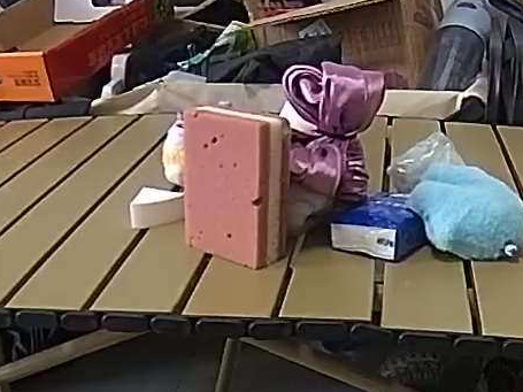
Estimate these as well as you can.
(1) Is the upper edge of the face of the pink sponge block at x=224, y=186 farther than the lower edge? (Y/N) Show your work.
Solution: Normal (right, down, forward): [-0.65, 0.20, -0.73]
Result: N
